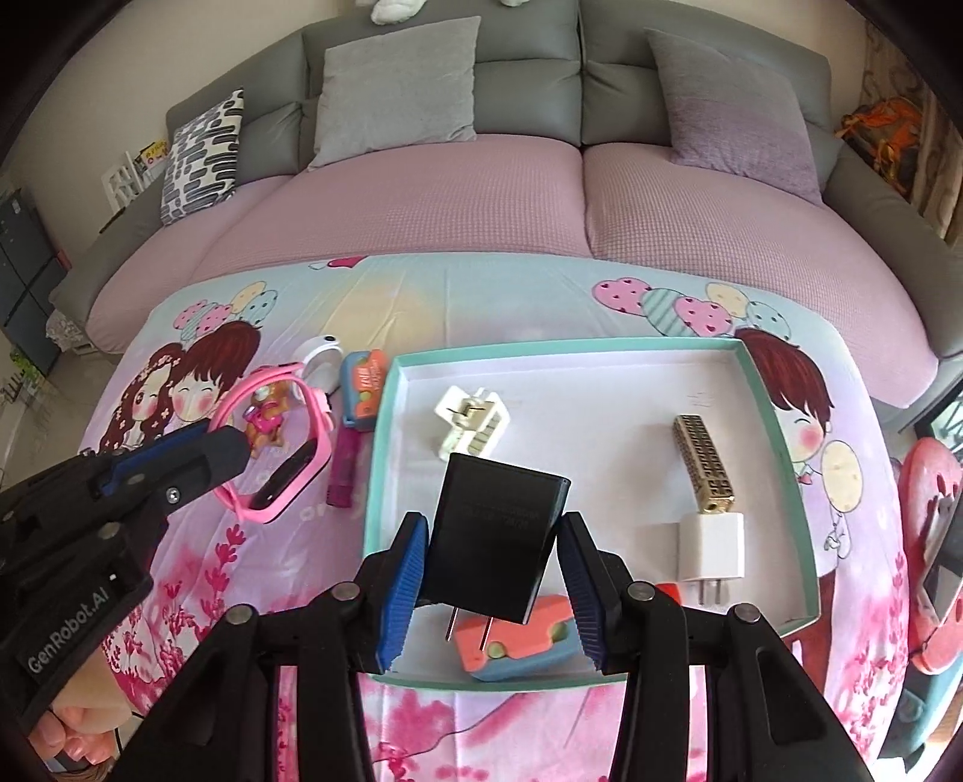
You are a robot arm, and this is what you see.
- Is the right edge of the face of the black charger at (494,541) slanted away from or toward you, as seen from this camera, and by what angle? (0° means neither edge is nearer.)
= 7° toward
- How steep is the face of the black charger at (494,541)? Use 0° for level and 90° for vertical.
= 15°
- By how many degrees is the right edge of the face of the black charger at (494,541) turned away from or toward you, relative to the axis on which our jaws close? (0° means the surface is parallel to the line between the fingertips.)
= 9° toward
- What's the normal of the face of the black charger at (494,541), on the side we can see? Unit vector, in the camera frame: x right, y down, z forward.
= (-0.16, -0.34, -0.93)
